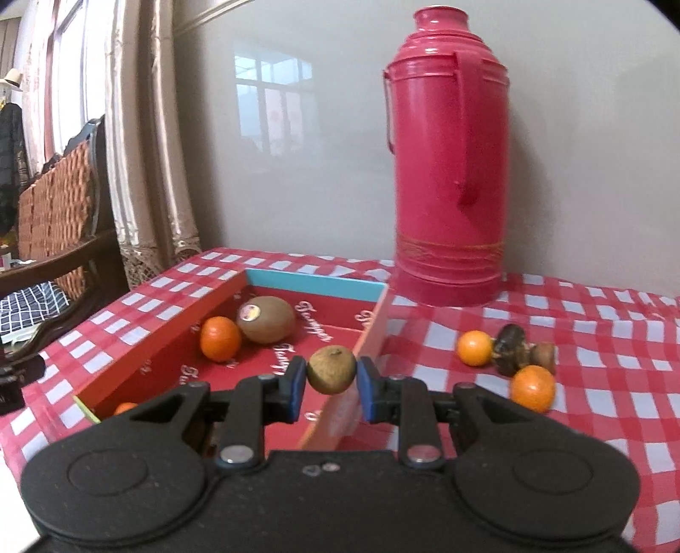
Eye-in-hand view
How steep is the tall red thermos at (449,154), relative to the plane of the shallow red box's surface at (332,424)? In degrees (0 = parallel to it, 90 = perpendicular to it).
2 degrees.
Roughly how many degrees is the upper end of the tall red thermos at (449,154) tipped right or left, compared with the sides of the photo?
2 degrees left.
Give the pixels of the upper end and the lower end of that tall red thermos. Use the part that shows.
(433,5) and (444,306)
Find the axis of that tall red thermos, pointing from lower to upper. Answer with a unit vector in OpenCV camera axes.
x=-0.08, y=-0.91, z=-0.41
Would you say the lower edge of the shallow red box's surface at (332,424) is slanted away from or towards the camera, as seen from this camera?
Away.
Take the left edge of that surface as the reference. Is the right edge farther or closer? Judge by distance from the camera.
Farther.
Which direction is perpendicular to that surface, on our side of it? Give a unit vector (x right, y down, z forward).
x=0.93, y=0.10, z=-0.35
